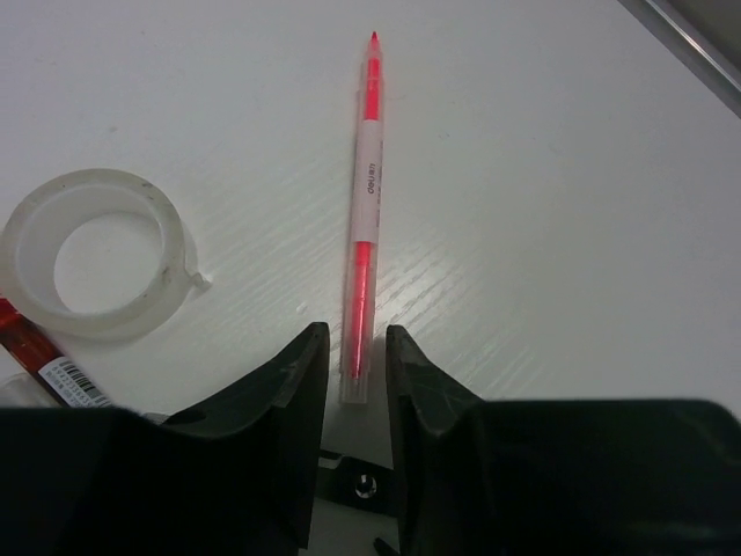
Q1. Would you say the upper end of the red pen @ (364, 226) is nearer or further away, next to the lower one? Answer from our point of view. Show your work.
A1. Ends: upper (376, 33); lower (354, 403)
Axis, lower to upper (right, down, forward): [0.05, -0.97, 0.25]
Result: further away

